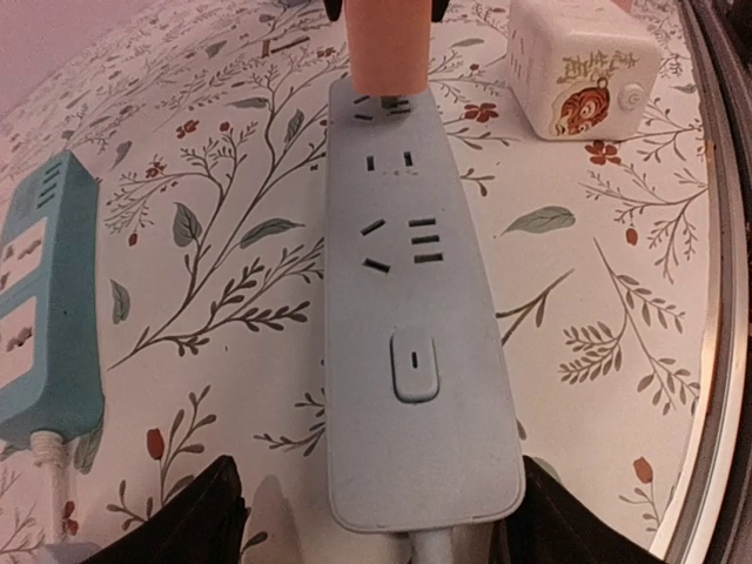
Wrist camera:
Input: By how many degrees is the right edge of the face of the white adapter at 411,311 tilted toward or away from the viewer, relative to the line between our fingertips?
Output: Toward by 5°
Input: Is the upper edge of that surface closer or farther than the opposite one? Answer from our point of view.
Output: Farther
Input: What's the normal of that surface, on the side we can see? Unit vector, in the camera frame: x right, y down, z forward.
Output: x=-0.09, y=-0.54, z=-0.84
